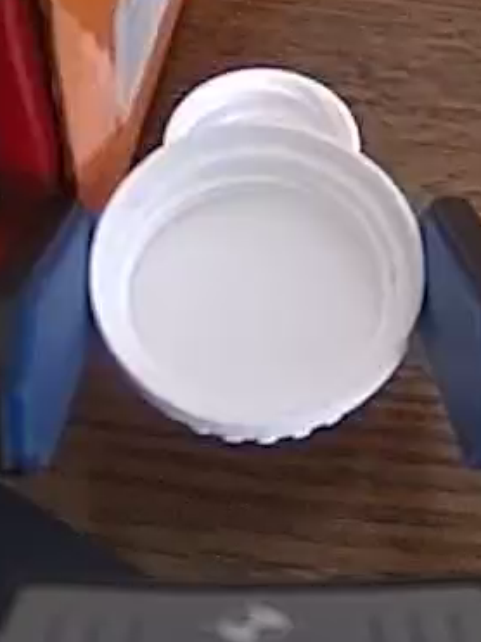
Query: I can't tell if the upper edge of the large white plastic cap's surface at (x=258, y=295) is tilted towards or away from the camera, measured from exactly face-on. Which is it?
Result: away
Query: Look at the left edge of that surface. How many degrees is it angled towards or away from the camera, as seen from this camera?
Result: 1 deg towards
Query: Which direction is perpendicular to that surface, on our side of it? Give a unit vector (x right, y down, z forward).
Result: x=0.00, y=-0.23, z=-0.97
